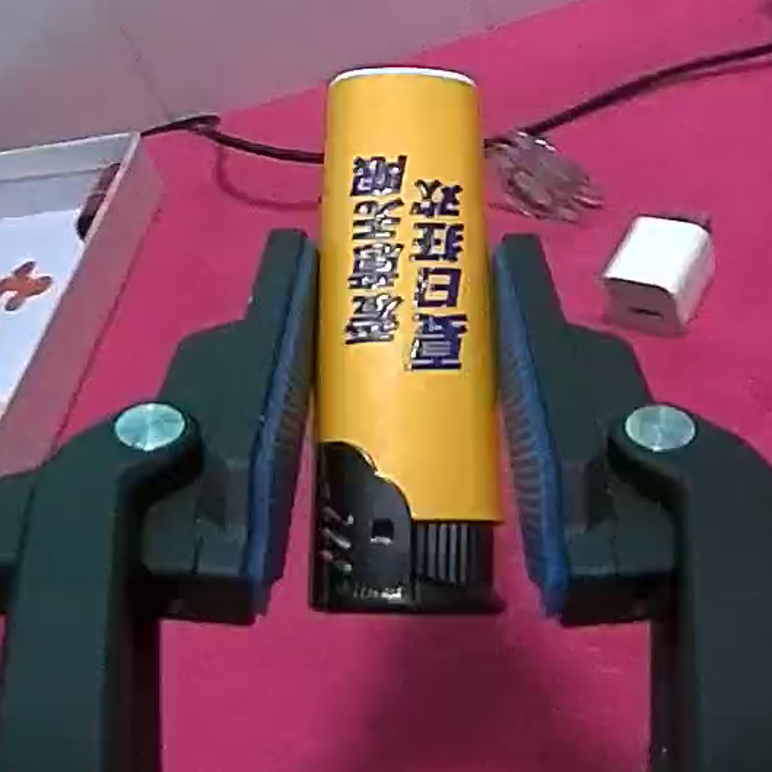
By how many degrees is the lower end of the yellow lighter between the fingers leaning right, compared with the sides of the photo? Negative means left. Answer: 1
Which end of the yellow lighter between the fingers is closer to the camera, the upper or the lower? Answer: Lower.
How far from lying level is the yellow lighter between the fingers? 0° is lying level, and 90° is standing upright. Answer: 22°.
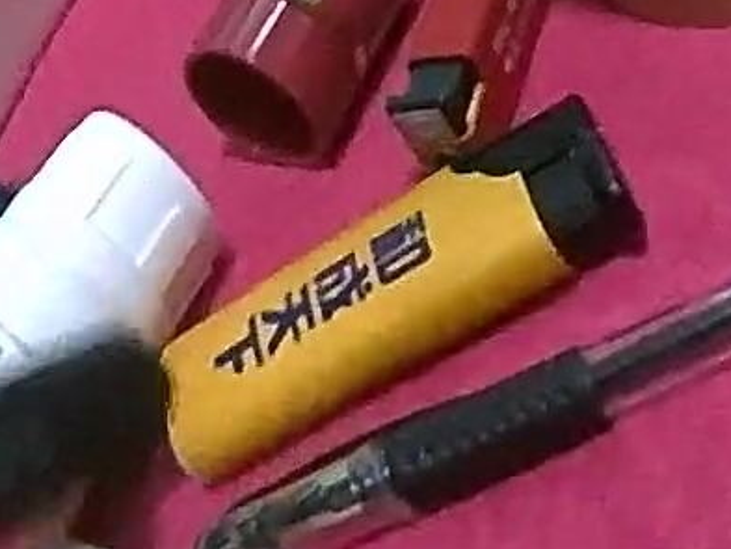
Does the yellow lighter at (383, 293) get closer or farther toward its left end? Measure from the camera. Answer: Farther.
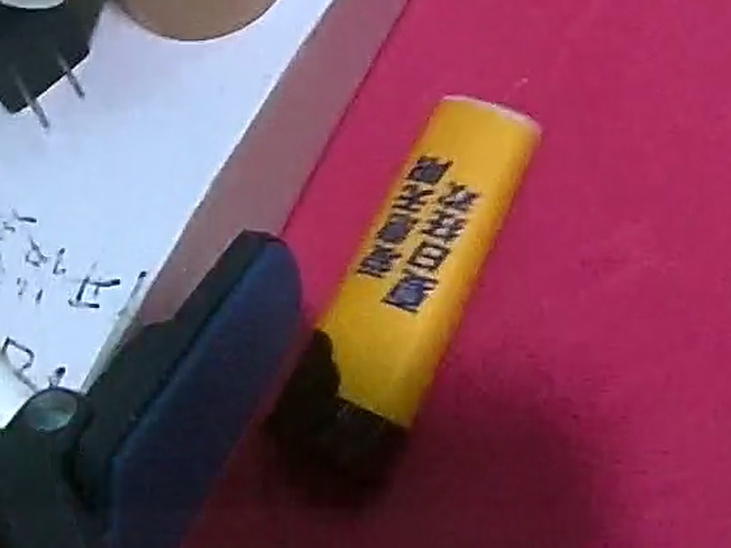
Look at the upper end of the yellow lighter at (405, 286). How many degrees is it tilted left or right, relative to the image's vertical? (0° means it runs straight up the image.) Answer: Right by 26°.
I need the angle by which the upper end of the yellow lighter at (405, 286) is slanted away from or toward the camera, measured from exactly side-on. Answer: Away by 15°.
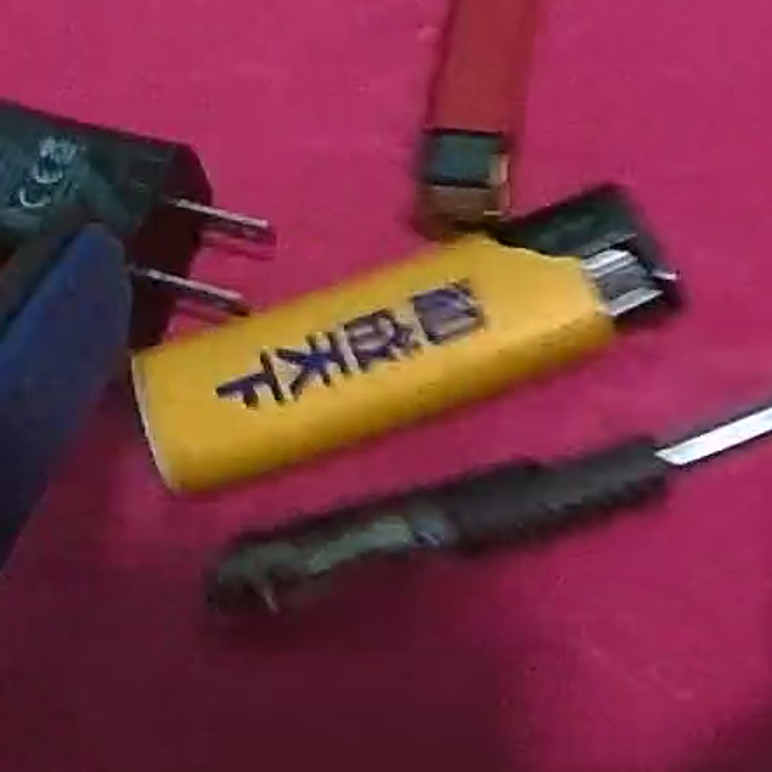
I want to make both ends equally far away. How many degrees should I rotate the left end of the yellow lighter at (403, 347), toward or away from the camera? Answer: 0°.
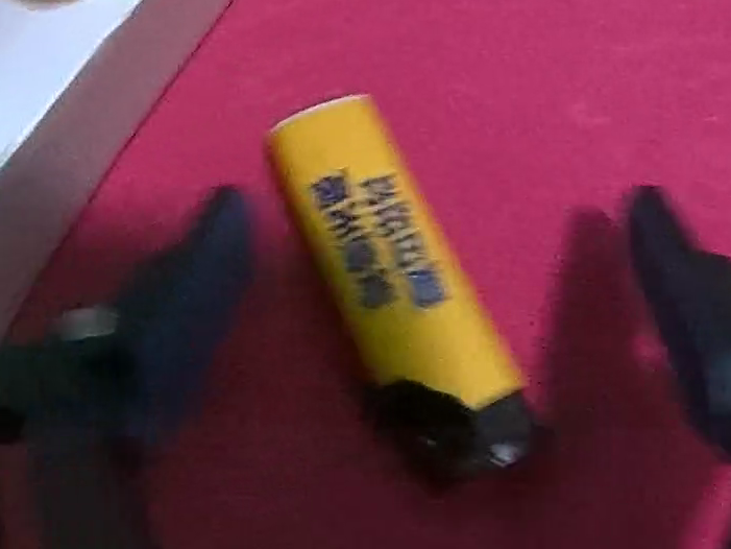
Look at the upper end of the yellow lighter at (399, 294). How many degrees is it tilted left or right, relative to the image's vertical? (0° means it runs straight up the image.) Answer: Left by 26°.
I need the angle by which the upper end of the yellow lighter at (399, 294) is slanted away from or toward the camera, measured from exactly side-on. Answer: Away by 11°.
